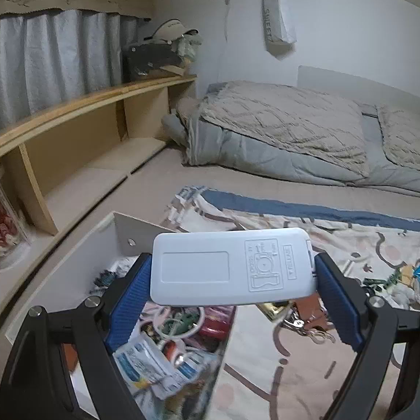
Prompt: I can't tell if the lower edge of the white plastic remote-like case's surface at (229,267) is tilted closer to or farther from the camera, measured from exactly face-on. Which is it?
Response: Closer.

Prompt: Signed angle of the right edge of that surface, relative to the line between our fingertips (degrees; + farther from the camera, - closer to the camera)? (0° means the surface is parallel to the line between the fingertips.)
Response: 0

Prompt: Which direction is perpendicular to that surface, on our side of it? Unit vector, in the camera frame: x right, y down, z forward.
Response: (-0.07, -0.48, -0.88)

